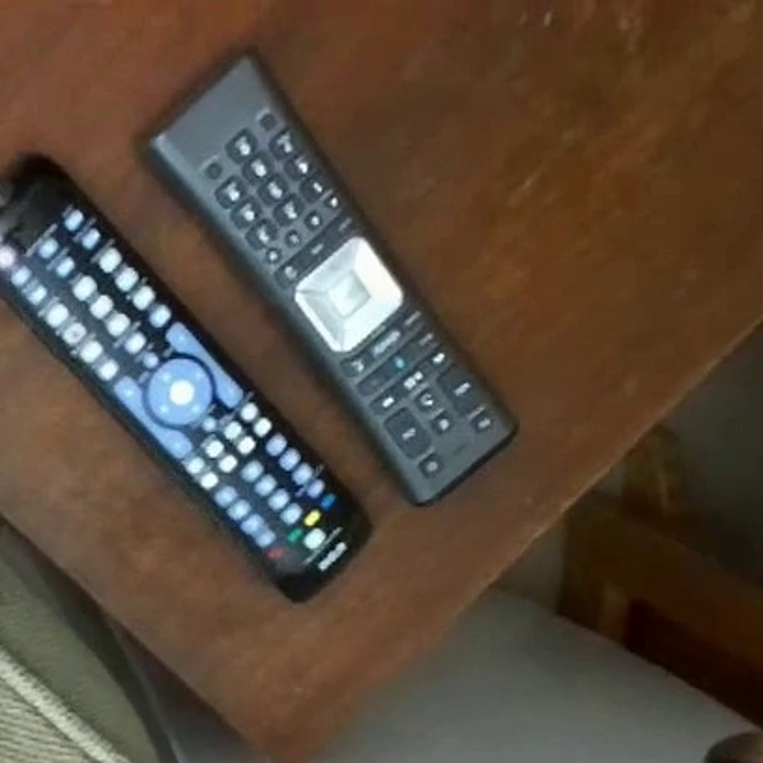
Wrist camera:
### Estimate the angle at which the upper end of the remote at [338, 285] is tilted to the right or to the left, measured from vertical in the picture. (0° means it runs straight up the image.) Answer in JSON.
{"direction": "left", "degrees": 36}

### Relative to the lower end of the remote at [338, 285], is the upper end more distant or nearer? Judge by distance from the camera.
nearer

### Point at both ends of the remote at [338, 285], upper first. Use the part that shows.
[197, 93] and [475, 472]

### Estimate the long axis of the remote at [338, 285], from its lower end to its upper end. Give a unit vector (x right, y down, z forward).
x=-0.56, y=-0.75, z=-0.35

